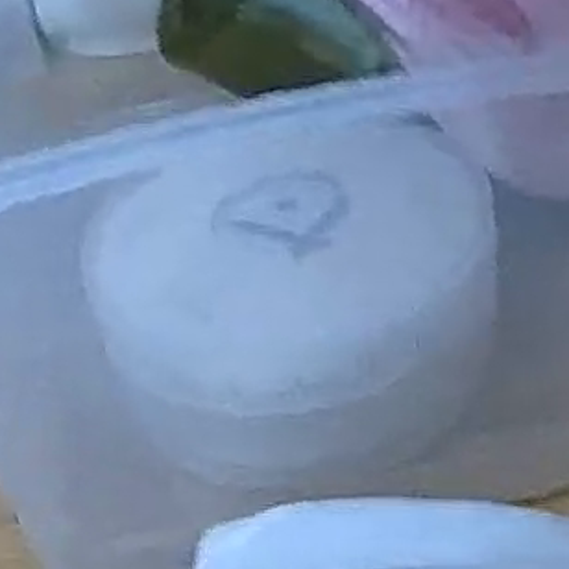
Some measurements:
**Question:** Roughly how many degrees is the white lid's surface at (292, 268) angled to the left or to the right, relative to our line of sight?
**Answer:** right by 12 deg

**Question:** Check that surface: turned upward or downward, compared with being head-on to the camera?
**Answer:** down

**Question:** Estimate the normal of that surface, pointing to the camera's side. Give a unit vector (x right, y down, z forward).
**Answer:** (0.16, 0.64, -0.75)

